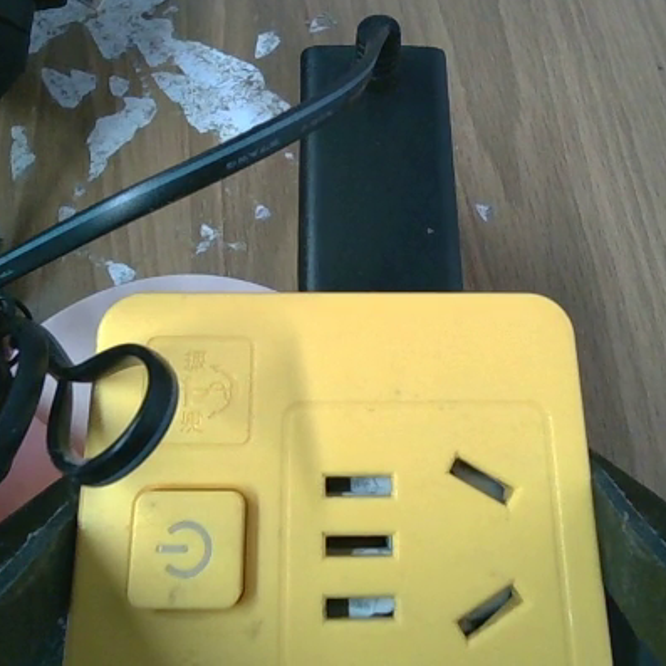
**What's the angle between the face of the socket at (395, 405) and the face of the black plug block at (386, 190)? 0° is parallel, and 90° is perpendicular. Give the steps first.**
Normal (right, down, forward): [0.03, -0.20, -0.98]
Other normal: [-0.02, -0.22, -0.98]
Result: 3°

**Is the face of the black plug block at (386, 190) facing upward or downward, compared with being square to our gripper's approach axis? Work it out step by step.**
Normal (right, down, forward): [-0.02, -0.22, -0.98]
Fingers: [0.00, -0.53, 0.85]
Result: upward

